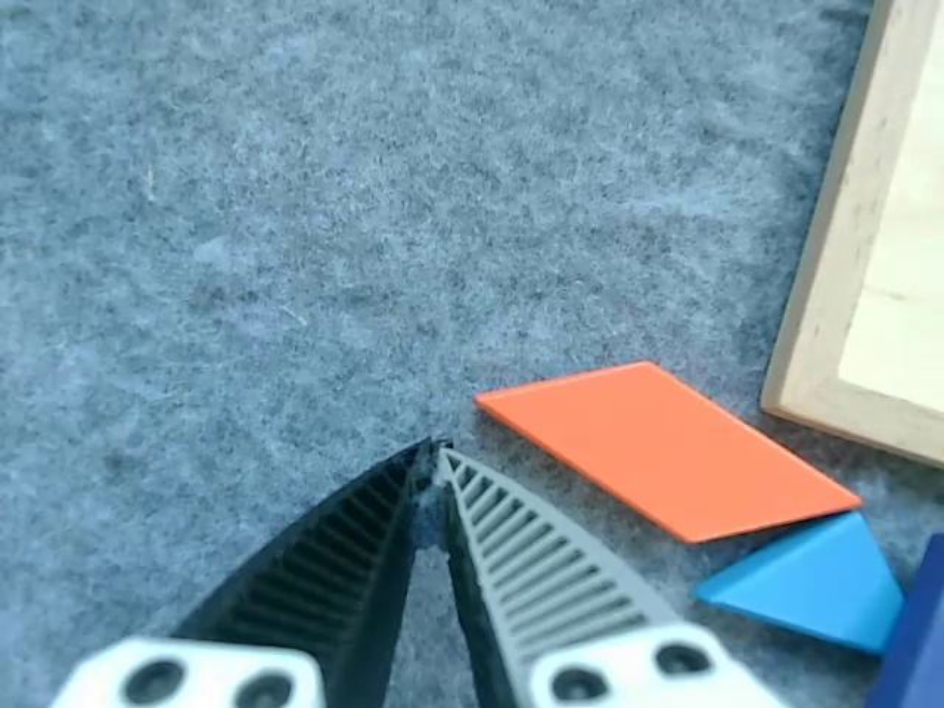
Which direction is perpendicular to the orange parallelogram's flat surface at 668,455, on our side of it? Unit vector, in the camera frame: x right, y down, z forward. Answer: [0.01, -0.09, -1.00]
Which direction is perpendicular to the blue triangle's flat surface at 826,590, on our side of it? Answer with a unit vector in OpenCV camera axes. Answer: [0.02, -0.18, -0.98]
